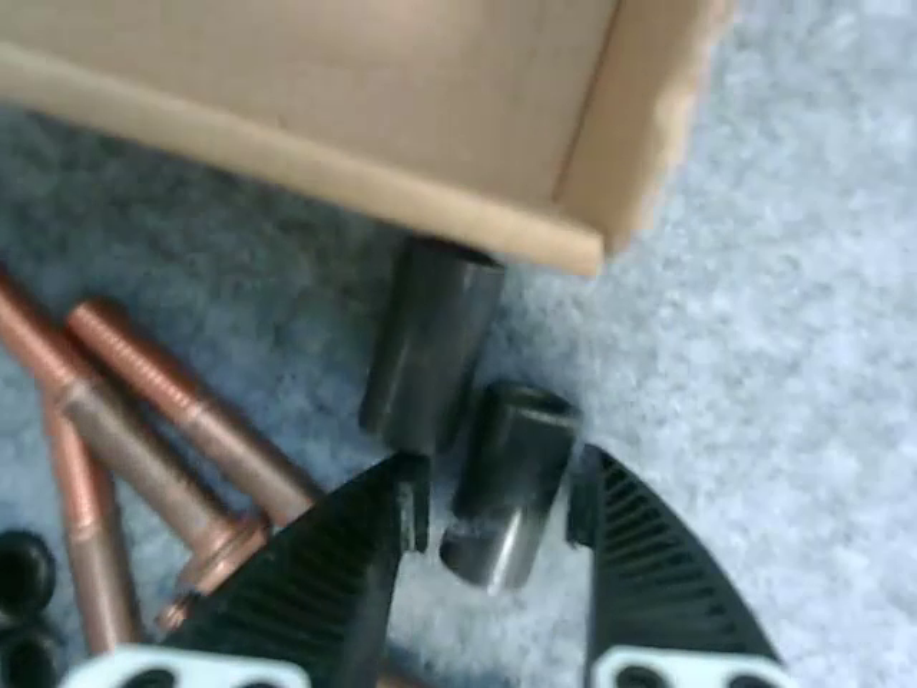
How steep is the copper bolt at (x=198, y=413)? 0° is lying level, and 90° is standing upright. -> 3 deg
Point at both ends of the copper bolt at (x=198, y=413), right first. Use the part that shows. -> (x=305, y=512) and (x=79, y=305)
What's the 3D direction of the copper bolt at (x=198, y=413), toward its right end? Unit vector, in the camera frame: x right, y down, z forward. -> x=0.71, y=0.70, z=0.08
